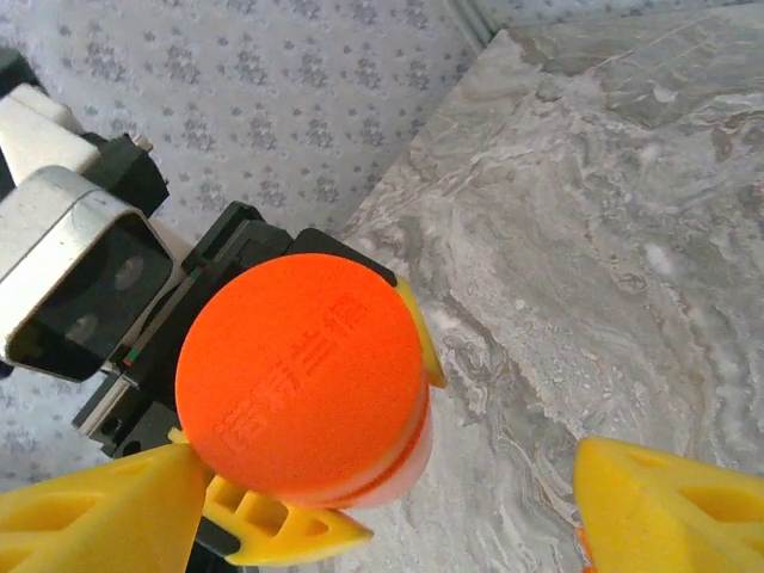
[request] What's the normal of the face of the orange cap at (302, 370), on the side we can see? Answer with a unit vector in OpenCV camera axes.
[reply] x=-0.04, y=-0.39, z=-0.92
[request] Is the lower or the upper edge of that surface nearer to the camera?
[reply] the lower edge
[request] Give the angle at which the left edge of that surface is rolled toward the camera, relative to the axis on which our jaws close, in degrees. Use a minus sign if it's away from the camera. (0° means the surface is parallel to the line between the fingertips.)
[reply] -1
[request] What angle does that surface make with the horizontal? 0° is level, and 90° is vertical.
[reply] 41 deg
